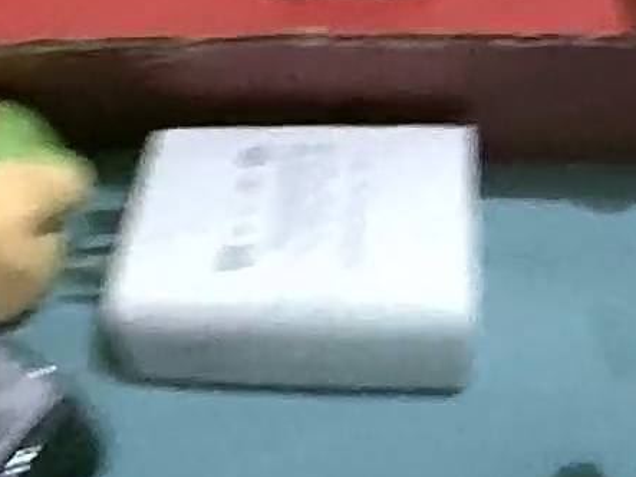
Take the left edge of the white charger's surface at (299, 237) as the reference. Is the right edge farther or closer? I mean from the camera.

Closer.

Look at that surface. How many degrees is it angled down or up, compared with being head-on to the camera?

Up by 38 deg.

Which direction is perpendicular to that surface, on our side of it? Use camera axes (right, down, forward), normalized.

(-0.12, -0.62, -0.78)

